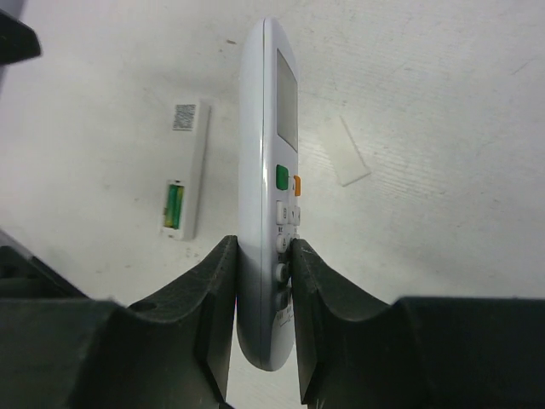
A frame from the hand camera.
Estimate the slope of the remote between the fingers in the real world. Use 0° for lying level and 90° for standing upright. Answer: 2 degrees
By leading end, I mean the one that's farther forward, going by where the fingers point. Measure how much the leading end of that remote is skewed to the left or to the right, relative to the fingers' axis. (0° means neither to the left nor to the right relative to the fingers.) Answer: right by 1 degree
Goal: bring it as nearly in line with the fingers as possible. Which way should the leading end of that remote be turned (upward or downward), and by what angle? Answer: turn it down by 34 degrees
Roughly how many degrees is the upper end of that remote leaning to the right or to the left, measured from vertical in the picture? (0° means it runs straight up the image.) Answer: right by 1 degree
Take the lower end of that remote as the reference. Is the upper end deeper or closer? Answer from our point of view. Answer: deeper
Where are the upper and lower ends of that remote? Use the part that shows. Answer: x=272, y=18 and x=263, y=370
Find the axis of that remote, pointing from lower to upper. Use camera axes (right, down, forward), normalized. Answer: [0.02, -0.99, 0.10]
